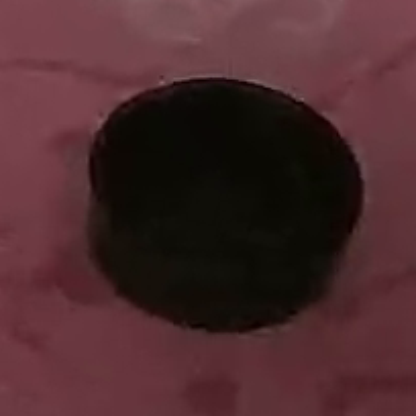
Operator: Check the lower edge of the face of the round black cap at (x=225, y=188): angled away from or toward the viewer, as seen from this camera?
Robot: toward
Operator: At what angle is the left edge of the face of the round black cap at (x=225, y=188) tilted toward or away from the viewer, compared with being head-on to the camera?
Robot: toward by 7 degrees
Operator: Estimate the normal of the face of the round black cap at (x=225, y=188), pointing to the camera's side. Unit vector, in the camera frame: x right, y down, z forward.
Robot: (0.09, -0.61, -0.79)
